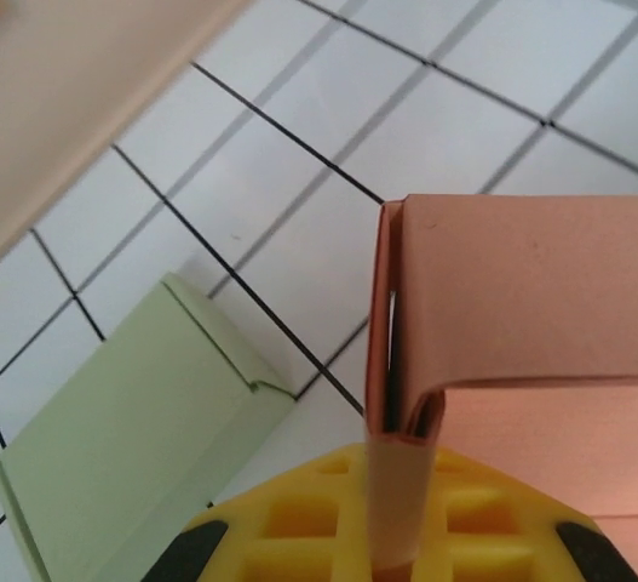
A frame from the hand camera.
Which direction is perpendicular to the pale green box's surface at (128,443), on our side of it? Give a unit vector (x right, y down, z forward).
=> [-0.42, -0.34, -0.84]
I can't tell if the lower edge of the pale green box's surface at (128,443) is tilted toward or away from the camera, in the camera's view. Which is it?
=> Toward the camera.
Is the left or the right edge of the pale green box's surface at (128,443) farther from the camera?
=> The left edge.
